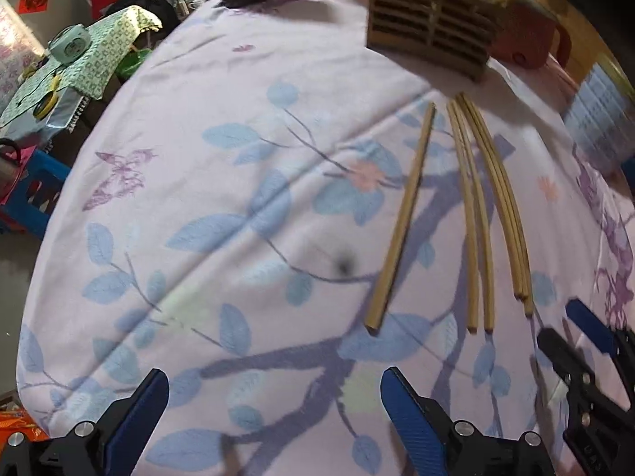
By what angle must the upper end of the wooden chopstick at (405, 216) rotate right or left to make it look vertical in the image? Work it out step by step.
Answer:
Ends: upper (429, 101); lower (367, 330)
Result: Turn it 15 deg left
